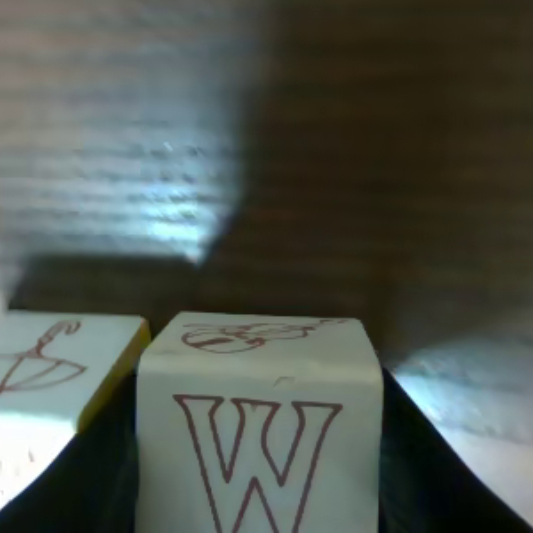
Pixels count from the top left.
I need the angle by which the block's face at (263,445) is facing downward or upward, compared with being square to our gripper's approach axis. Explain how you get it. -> Normal (right, down, forward): (-0.04, 0.22, -0.97)
Fingers: (-0.02, -0.50, 0.87)
Result: up by 17°
